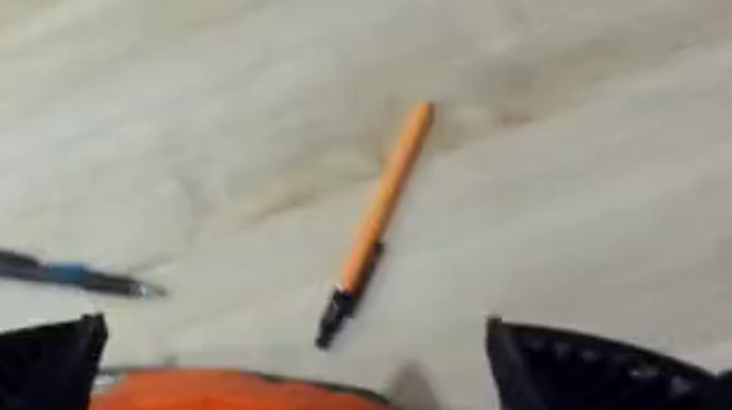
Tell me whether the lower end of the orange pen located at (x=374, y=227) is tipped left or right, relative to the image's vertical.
left
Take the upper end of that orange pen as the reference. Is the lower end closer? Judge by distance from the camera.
yes
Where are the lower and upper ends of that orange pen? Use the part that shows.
(x=324, y=349) and (x=425, y=102)
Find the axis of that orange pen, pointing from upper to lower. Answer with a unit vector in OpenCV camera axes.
(-0.37, 0.90, -0.23)
